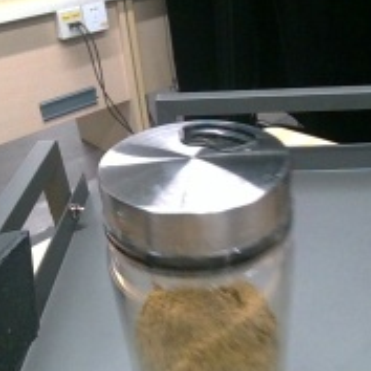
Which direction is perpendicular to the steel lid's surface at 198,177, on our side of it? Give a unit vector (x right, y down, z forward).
[-0.08, -0.85, -0.51]

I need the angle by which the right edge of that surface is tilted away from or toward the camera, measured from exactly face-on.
8 degrees toward the camera

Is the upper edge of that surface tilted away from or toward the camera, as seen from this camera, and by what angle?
60 degrees away from the camera

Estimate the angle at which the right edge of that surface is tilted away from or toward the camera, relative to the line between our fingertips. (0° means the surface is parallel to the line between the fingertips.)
5 degrees toward the camera

